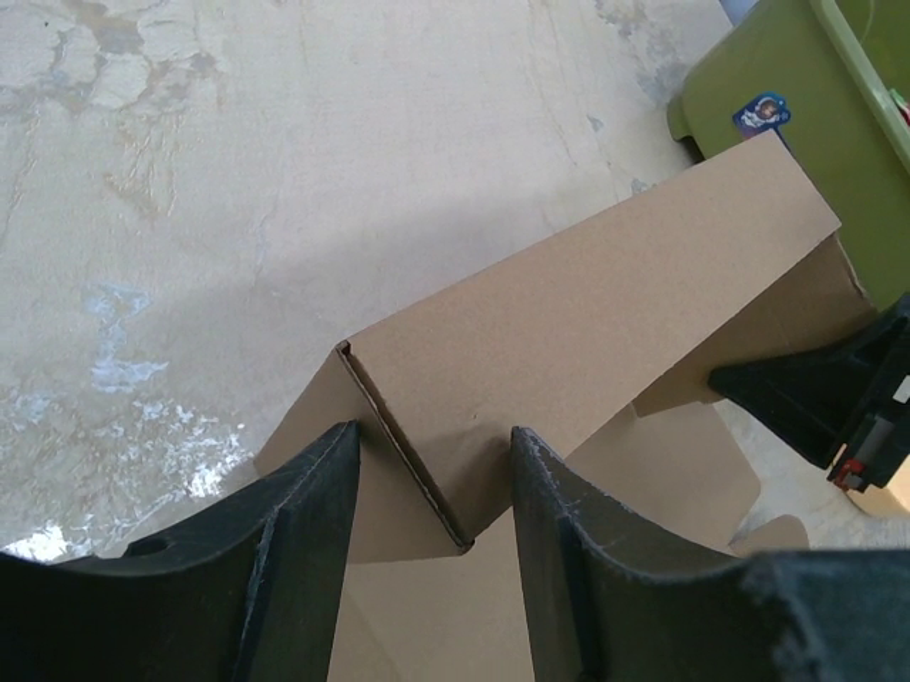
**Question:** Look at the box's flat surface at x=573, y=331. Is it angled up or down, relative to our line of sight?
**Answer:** up

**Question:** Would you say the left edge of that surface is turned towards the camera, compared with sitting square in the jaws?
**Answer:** yes

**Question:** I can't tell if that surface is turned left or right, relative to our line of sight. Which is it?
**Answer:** right

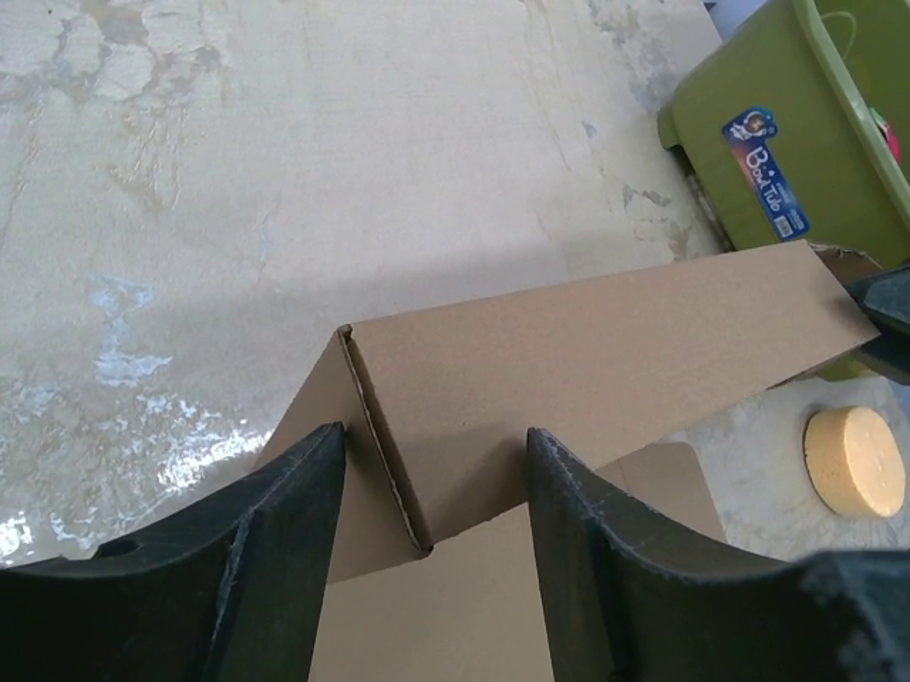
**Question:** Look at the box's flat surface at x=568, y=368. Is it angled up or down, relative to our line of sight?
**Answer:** up

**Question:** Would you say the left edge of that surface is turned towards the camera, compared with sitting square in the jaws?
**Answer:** yes

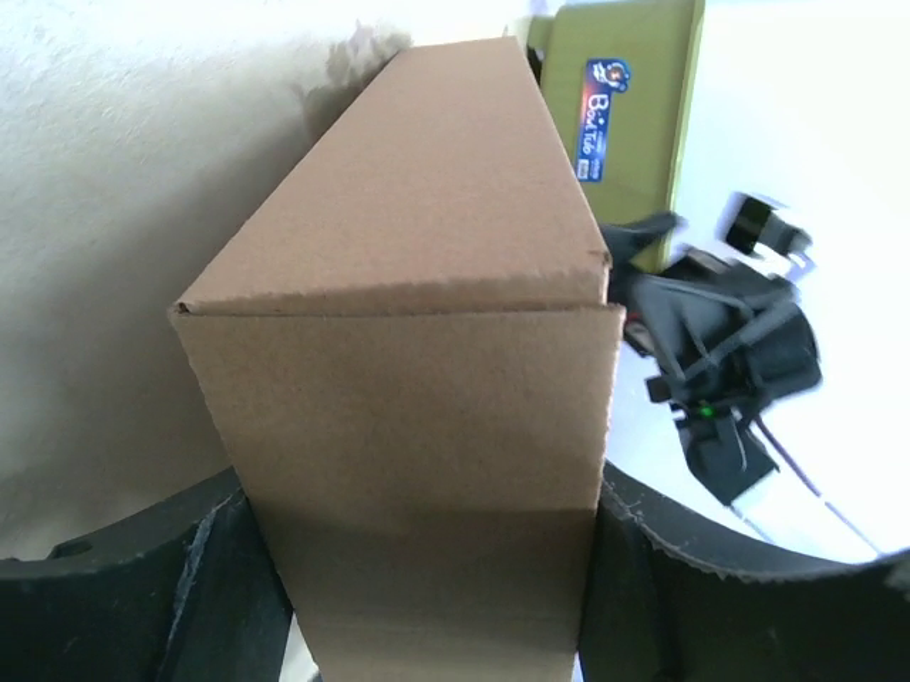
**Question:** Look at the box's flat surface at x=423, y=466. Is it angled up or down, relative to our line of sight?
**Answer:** down

